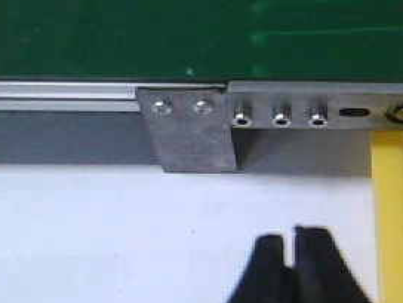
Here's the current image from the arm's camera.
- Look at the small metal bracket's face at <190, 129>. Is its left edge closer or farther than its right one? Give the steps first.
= Normal (right, down, forward): x=-0.08, y=0.89, z=-0.44
Result: farther
